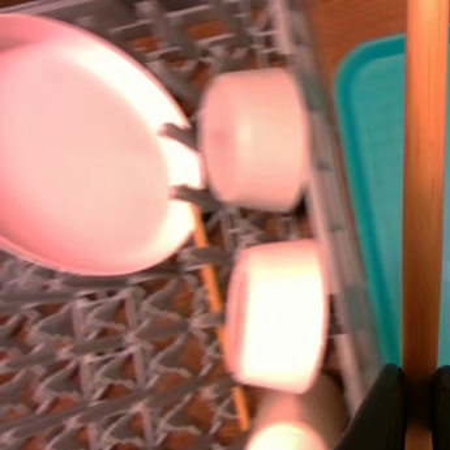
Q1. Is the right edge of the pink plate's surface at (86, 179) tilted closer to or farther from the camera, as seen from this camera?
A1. Farther

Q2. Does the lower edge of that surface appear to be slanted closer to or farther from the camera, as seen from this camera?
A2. Closer

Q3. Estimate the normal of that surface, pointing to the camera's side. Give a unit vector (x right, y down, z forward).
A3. [0.62, -0.28, -0.73]

